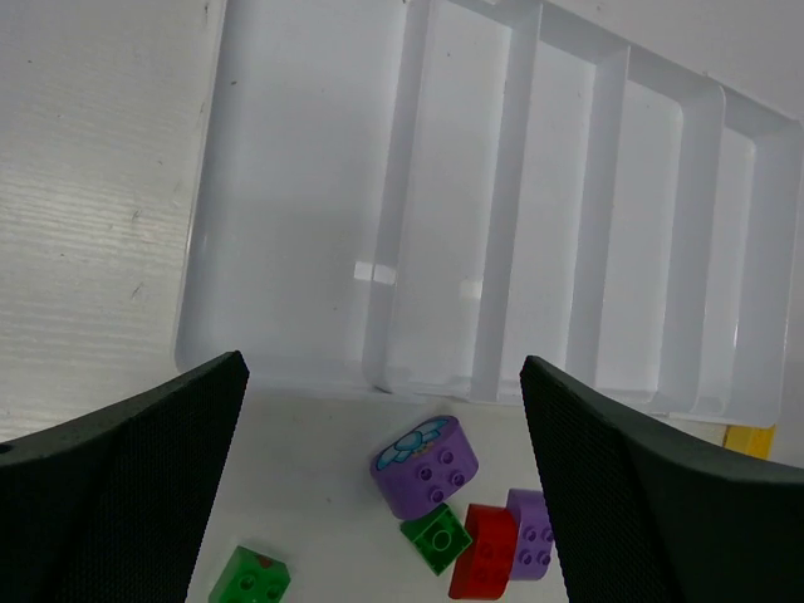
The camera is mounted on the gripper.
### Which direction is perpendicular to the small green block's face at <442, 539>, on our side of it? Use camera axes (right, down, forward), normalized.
(0.34, -0.04, -0.94)

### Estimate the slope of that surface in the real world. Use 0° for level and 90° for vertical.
5°

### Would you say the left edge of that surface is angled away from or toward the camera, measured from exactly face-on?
toward

